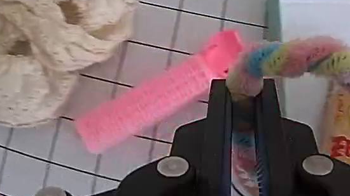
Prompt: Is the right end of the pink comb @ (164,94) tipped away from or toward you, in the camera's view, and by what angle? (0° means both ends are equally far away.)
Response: 5° away from me.

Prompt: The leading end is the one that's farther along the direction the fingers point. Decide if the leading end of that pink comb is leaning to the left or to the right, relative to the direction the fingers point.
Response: To the right.

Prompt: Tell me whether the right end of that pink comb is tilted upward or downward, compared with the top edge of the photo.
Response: Upward.

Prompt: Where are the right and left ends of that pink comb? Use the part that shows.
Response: (245,44) and (83,142)

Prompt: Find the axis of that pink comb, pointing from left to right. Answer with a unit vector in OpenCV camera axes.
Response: [0.84, -0.53, 0.11]

